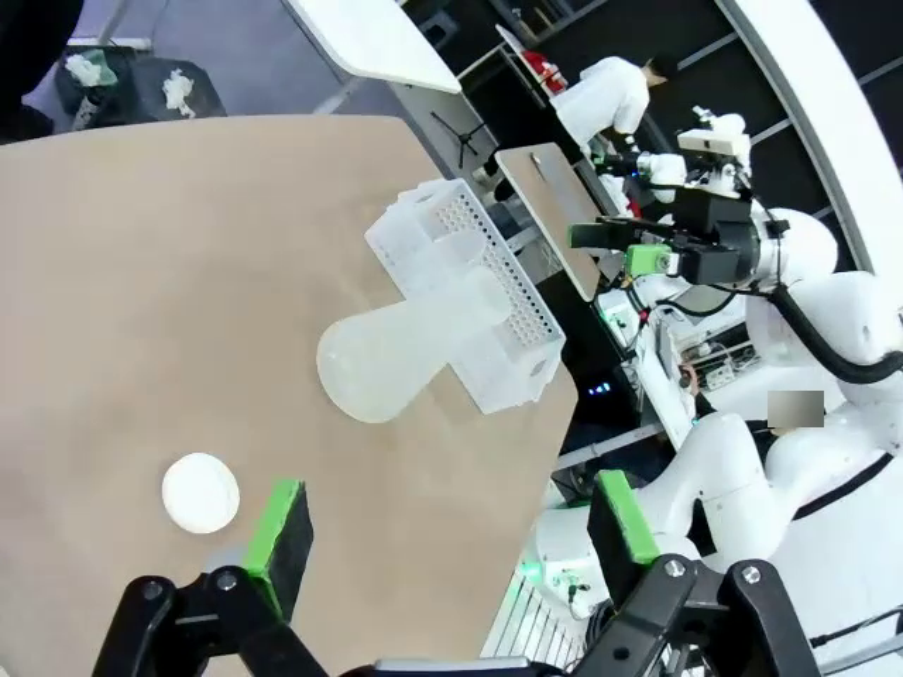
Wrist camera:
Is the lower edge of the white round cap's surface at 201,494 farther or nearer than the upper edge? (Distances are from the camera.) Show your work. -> Normal (right, down, forward): [0.79, -0.42, -0.44]
Result: nearer
